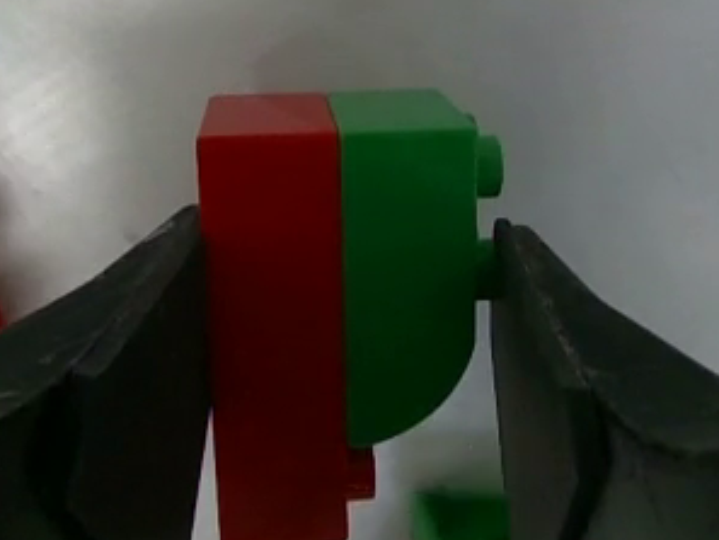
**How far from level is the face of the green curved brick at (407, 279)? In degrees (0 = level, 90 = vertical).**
1°.

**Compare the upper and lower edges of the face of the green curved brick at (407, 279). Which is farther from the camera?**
Lower.

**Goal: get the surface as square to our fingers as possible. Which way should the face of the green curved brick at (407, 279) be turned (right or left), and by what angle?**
Turn it 13° left.

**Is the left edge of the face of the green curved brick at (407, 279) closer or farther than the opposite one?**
Closer.

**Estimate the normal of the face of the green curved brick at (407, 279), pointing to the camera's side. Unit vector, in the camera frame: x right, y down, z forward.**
[0.13, 0.31, -0.94]

